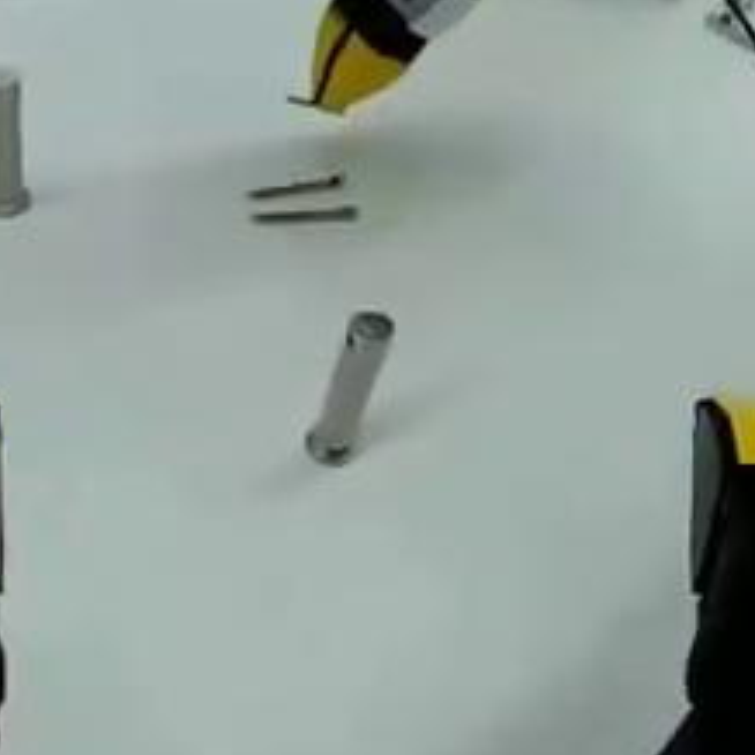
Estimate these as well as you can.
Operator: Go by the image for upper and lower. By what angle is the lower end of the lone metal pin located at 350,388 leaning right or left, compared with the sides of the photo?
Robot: Left by 20 degrees.
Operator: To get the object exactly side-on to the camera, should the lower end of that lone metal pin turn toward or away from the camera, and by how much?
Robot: Turn it toward the camera by 49 degrees.
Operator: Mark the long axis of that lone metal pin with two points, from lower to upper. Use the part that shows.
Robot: 322,464 and 377,312
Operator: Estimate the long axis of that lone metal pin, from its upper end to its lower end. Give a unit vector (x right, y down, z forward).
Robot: [-0.24, 0.64, 0.73]
